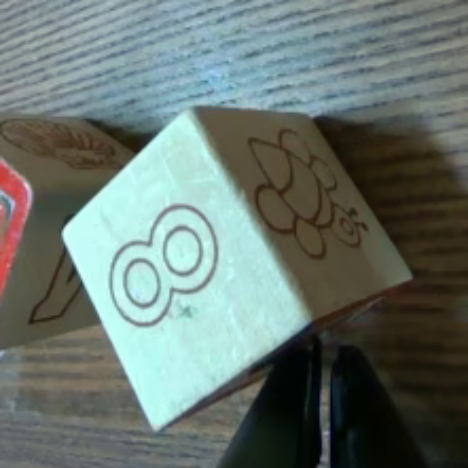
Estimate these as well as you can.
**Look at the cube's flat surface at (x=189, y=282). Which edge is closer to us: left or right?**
Right.

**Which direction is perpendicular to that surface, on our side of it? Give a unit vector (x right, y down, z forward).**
x=-0.57, y=0.11, z=-0.82

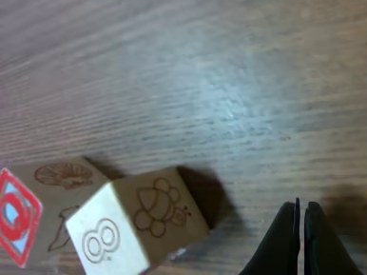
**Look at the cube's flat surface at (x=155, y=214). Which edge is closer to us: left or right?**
Left.

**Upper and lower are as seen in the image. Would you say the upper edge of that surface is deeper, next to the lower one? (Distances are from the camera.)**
Yes.

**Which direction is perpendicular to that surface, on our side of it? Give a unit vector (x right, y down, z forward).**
x=0.58, y=-0.50, z=-0.64

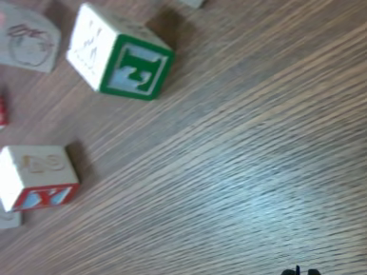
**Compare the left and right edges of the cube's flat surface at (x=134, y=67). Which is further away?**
Right.

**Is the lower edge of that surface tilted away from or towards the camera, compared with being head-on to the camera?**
Away.

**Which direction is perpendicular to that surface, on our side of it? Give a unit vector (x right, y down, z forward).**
x=0.43, y=0.56, z=-0.70

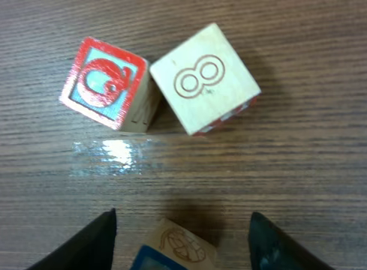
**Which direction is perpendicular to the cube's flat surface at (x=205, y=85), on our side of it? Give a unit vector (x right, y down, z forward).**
x=-0.19, y=-0.01, z=-0.98

